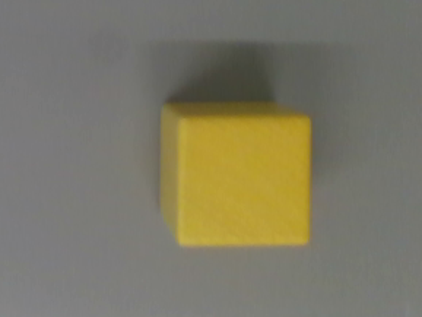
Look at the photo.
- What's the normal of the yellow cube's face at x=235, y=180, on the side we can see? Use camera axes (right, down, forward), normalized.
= (0.19, 0.15, -0.97)
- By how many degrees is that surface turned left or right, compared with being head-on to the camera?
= Right by 13 degrees.
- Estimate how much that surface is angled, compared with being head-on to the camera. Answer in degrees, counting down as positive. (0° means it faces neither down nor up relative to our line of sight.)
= 10
